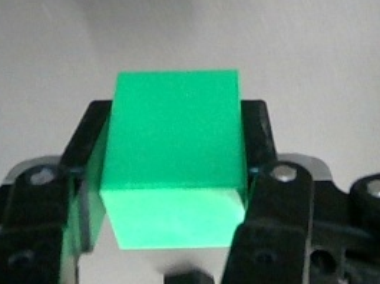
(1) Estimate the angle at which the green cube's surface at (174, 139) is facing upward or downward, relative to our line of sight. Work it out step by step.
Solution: Normal (right, down, forward): x=-0.04, y=-0.54, z=-0.84
Result: 33 degrees up
